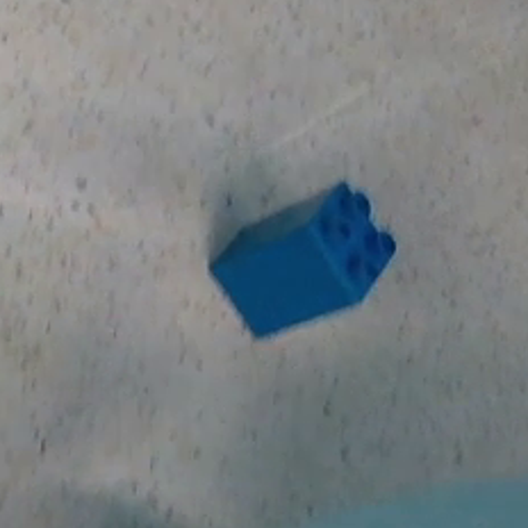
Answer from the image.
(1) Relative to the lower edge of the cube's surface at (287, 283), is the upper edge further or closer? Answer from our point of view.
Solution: Closer
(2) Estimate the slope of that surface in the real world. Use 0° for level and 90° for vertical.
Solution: 89 degrees
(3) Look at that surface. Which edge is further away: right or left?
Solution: The left edge
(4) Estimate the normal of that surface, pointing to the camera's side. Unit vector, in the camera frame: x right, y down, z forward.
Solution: x=-0.36, y=0.49, z=-0.80
